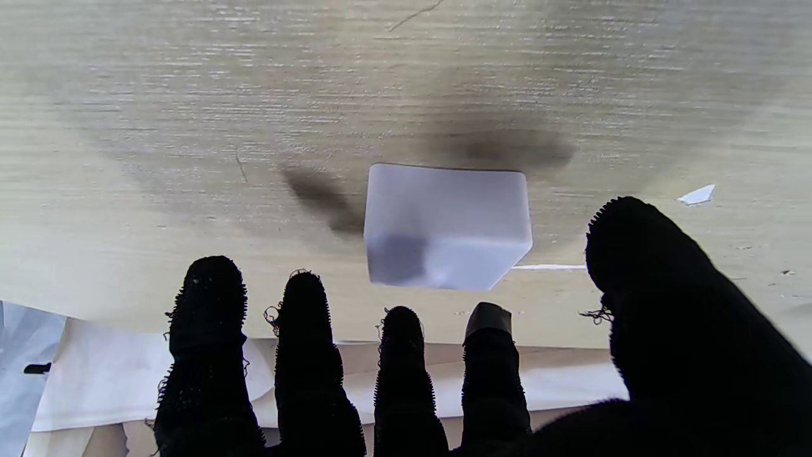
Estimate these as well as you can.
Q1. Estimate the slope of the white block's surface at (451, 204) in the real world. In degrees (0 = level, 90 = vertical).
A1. 88 deg

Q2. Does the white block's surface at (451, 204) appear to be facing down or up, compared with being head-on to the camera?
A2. Up

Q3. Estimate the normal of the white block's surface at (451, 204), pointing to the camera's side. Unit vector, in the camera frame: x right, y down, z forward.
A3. (0.03, -0.40, -0.92)

